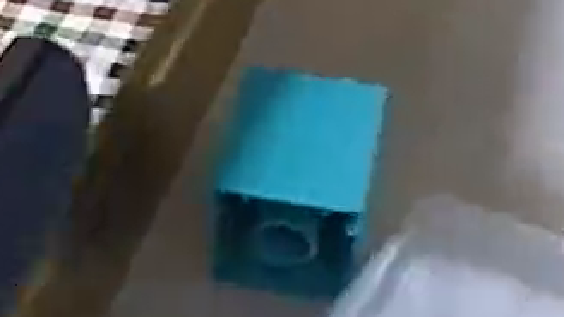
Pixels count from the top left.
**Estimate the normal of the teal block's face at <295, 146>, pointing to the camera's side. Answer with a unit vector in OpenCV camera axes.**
(0.02, -0.69, -0.72)

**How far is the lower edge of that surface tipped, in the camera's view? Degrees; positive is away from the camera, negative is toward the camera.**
-44

